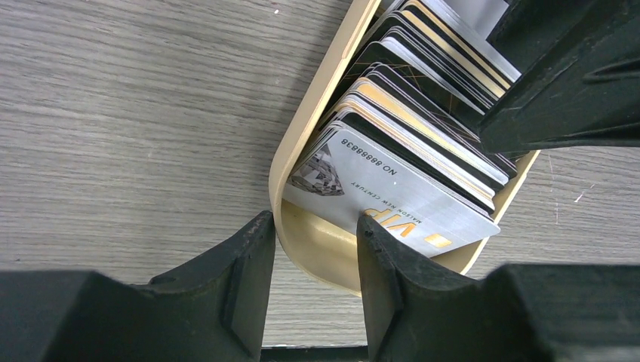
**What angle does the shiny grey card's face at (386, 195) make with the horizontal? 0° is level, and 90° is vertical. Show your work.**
Normal (right, down, forward): [-0.11, 0.63, -0.77]
Up: [0.23, 0.26, -0.94]
Result: 31°

